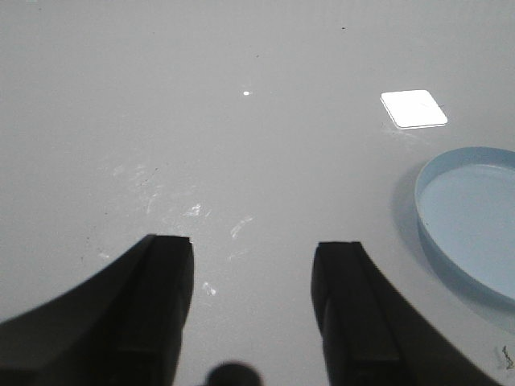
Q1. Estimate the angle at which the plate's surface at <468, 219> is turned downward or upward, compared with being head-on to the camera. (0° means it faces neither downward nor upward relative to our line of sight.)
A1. up by 41 degrees

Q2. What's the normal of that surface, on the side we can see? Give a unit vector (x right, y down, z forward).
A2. [0.03, -0.64, -0.77]

